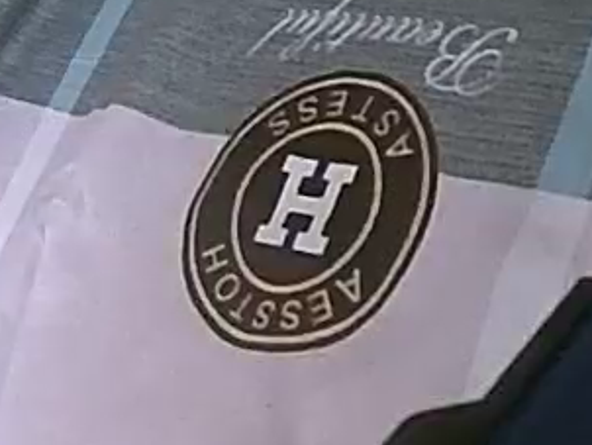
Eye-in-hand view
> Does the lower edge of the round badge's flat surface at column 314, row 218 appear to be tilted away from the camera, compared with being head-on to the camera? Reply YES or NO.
NO
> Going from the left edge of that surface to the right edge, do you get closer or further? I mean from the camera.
closer
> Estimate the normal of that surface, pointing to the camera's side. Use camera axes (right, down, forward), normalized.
[-0.54, -0.48, -0.69]
